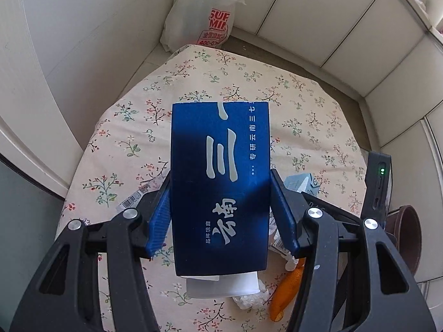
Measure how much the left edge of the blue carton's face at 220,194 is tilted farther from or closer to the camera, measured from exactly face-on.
3 degrees closer to the camera

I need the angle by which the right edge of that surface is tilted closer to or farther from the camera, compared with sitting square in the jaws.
3 degrees farther from the camera

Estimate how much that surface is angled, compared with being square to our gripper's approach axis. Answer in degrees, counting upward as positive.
27

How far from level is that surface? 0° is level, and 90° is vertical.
25 degrees

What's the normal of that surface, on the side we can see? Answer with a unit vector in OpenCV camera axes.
x=0.05, y=-0.01, z=-1.00

